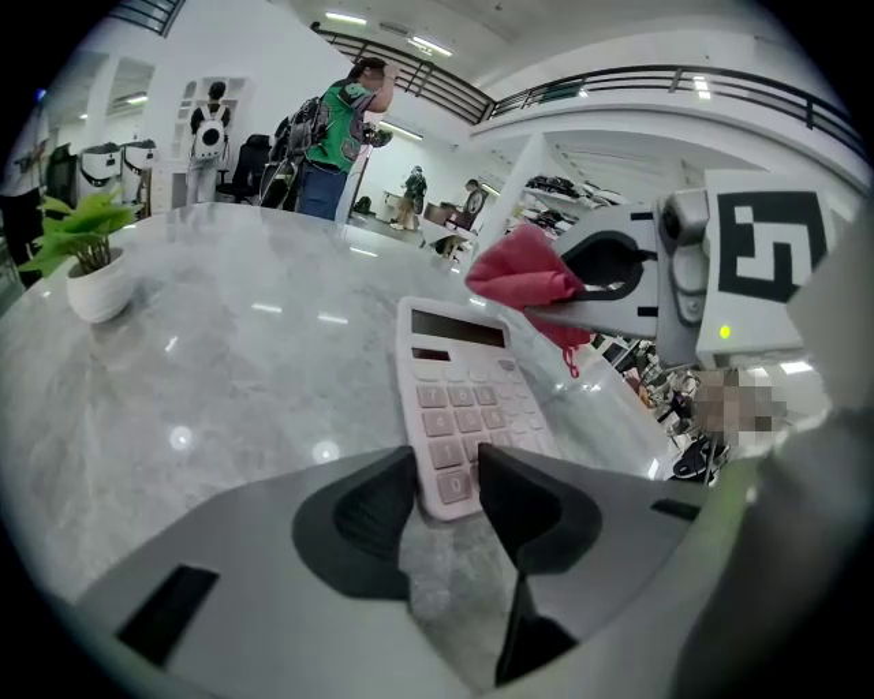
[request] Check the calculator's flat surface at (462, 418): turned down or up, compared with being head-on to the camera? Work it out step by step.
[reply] Normal (right, down, forward): x=0.42, y=-0.61, z=-0.67
Result: Up
